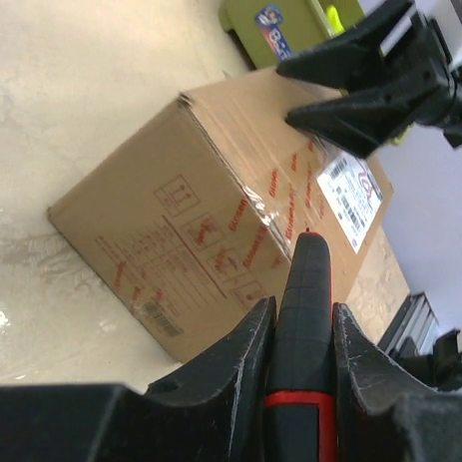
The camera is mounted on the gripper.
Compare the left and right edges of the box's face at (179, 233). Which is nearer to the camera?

the right edge

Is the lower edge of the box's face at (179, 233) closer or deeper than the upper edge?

deeper

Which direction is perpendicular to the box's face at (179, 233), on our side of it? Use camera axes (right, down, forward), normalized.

x=-0.48, y=0.47, z=-0.74

